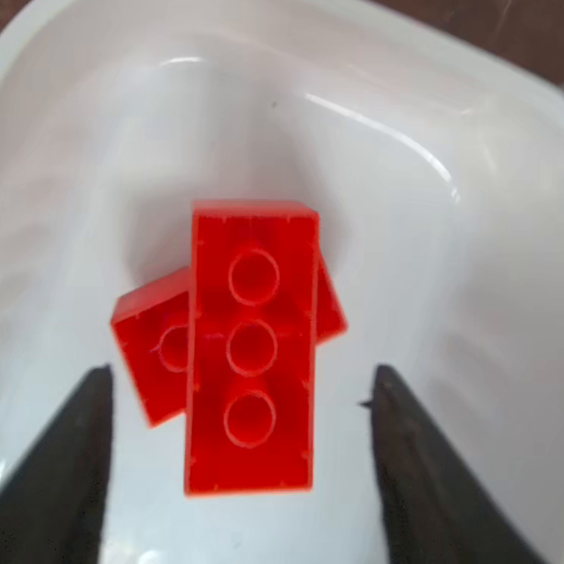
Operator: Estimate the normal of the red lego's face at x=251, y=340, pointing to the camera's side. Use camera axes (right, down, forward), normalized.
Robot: [0.11, 0.23, -0.97]
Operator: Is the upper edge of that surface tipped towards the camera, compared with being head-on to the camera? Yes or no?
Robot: Yes.
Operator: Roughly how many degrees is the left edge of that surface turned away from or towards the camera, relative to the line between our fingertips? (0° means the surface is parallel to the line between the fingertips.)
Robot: Towards the camera by 1°.
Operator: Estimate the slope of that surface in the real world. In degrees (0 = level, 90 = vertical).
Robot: 4°.
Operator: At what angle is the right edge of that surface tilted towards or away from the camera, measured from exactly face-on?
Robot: Away from the camera by 3°.
